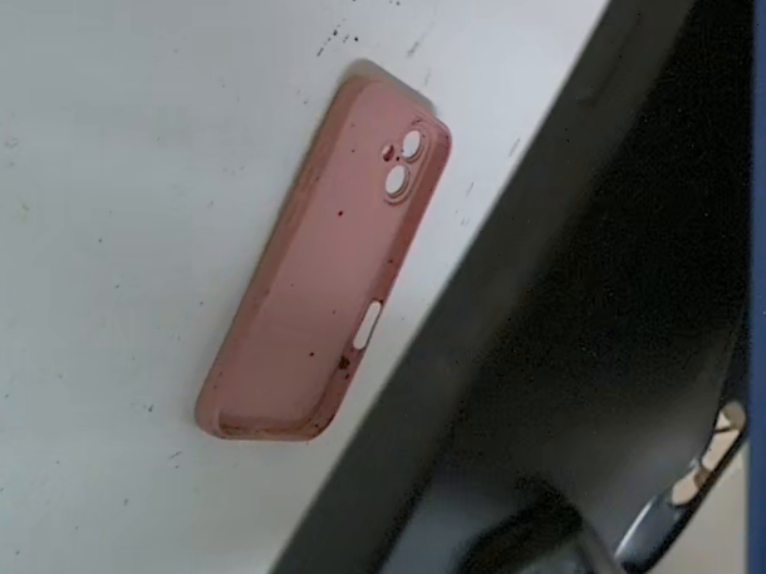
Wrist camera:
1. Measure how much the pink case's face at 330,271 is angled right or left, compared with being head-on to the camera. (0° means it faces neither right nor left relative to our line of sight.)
50 degrees right
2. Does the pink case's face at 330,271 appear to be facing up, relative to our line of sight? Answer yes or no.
no
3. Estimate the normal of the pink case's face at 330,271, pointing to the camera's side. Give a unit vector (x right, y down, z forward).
[0.77, 0.30, -0.57]
